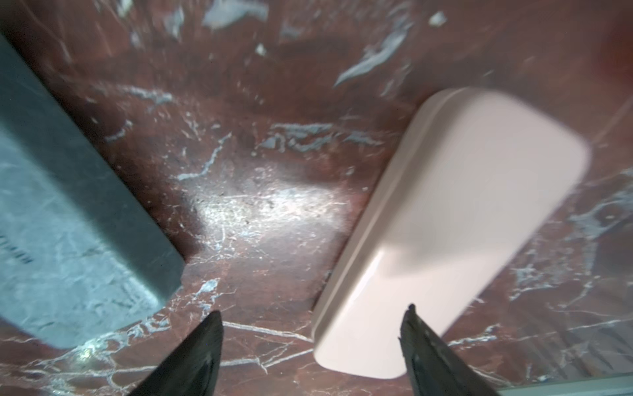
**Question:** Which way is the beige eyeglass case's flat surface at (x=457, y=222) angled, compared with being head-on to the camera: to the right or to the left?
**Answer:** to the right

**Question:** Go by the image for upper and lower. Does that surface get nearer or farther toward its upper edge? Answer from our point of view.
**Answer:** nearer

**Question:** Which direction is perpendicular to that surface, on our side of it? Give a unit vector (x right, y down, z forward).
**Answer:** (0.08, 0.42, -0.90)

